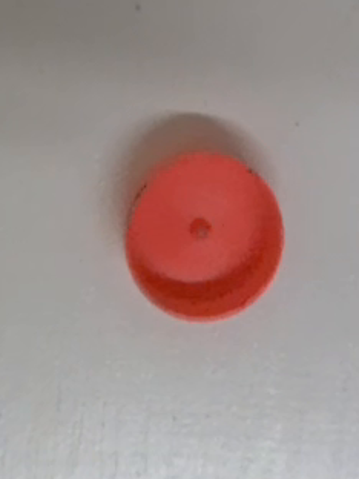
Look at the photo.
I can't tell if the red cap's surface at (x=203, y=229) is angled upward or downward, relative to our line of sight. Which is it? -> Downward
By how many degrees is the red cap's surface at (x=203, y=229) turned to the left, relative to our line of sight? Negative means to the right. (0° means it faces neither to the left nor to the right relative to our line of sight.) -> -7
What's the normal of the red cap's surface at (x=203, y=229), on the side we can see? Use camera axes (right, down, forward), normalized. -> [0.09, 0.24, -0.97]
